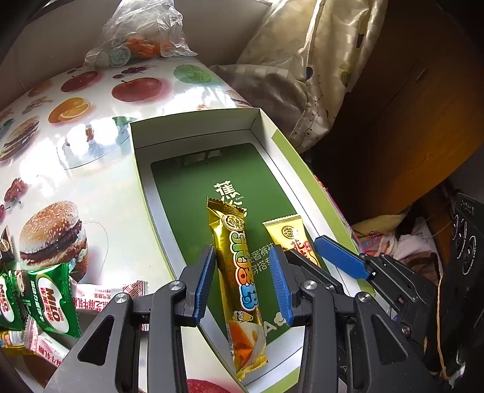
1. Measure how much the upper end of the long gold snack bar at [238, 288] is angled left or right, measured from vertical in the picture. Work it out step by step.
Ends: upper [224, 195]; lower [253, 377]
Result: Left by 9 degrees
